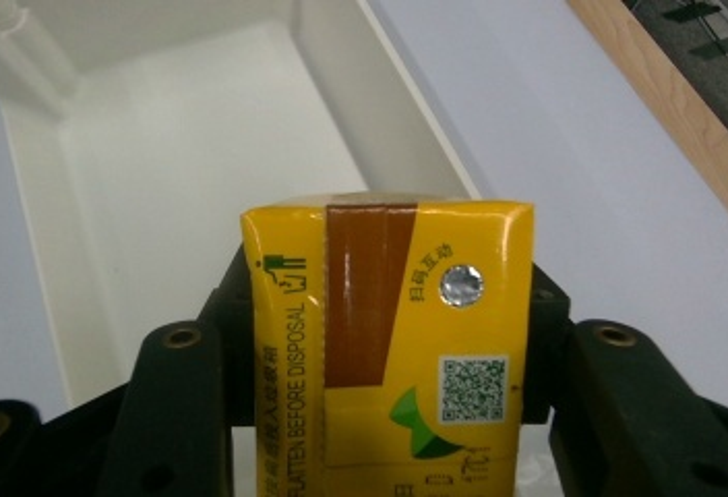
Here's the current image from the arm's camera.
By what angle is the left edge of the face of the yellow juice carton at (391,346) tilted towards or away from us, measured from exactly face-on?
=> 6° towards
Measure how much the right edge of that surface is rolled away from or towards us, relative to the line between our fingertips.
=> 0°
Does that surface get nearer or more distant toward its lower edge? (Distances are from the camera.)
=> More distant
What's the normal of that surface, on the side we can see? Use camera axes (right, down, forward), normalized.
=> (0.04, 0.10, -0.99)
